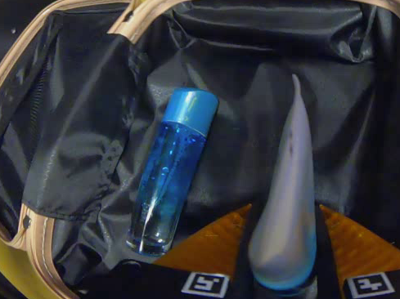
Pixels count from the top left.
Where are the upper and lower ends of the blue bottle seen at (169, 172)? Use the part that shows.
(198, 89) and (148, 257)
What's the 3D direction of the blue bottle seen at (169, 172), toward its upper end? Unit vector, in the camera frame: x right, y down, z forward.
x=0.28, y=-0.95, z=0.14
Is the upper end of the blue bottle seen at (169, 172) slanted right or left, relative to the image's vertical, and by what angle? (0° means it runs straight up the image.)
17° right
